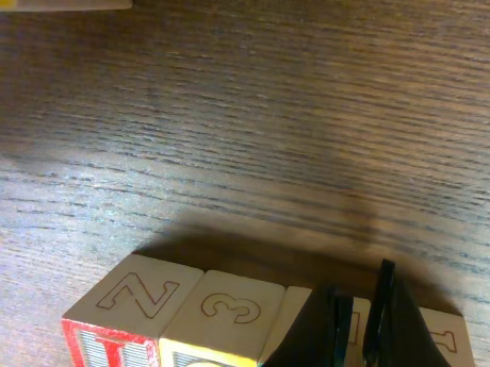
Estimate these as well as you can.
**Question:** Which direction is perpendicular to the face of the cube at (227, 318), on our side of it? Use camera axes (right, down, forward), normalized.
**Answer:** [-0.01, -0.85, -0.53]

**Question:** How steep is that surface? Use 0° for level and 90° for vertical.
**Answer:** 86 degrees.

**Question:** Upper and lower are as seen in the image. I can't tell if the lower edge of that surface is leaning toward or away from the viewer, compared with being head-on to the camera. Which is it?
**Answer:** Toward.

